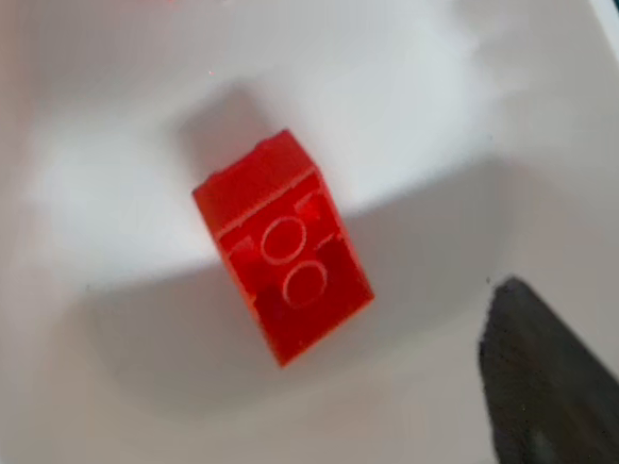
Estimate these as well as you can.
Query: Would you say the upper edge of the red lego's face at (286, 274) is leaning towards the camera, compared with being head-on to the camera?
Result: Yes.
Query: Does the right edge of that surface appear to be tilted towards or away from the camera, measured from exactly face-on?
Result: Away.
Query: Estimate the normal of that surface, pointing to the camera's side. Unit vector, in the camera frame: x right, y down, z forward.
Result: x=0.41, y=0.48, z=-0.78
